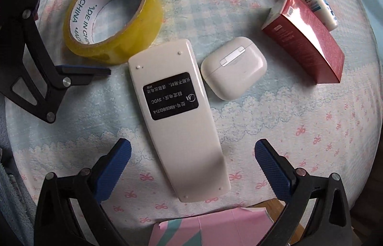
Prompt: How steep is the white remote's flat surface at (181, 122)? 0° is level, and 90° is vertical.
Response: 3°.

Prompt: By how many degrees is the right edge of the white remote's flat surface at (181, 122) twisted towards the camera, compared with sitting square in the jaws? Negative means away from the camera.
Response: -1

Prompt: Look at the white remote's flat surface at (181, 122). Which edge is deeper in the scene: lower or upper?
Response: The lower edge.

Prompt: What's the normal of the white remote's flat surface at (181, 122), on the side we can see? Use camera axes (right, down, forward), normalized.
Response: (0.02, 0.25, -0.97)

